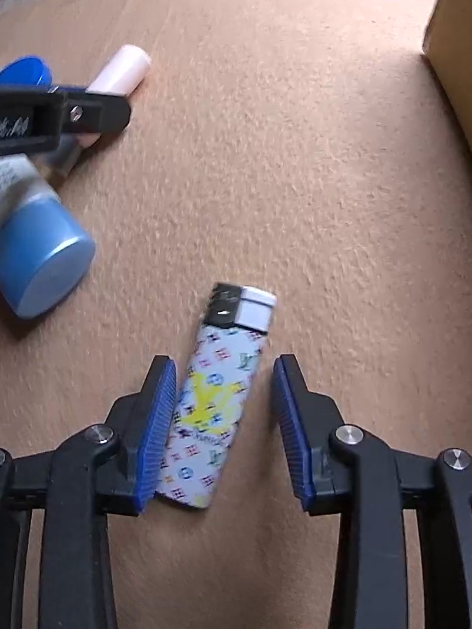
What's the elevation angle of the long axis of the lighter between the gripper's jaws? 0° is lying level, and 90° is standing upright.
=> 2 degrees
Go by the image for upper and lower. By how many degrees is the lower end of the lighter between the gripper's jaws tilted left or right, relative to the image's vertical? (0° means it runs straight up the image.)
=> 18 degrees left
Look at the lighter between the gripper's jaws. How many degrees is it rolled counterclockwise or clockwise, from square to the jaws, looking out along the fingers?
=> 20 degrees clockwise
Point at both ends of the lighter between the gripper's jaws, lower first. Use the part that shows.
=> (177, 505) and (250, 286)
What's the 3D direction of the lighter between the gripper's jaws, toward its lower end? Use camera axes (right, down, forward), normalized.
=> x=-0.30, y=0.95, z=-0.12
